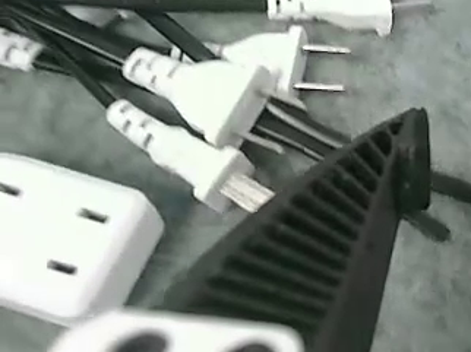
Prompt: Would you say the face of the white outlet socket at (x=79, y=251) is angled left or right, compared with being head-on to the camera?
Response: Left

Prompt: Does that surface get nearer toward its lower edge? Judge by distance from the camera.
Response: Yes

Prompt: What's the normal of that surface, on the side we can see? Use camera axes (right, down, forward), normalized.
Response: (-0.16, -0.27, -0.95)

